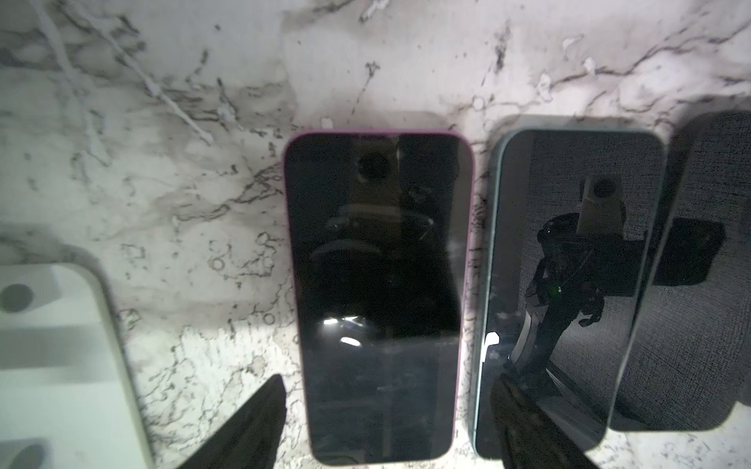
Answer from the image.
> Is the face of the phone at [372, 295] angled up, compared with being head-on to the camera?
no
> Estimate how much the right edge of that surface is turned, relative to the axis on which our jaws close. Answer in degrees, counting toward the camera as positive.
-4
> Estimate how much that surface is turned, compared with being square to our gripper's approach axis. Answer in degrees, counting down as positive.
-10
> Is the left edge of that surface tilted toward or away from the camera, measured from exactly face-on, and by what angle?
toward the camera by 2°
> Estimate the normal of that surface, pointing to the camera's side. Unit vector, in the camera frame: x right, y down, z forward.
[0.04, 0.26, -0.96]
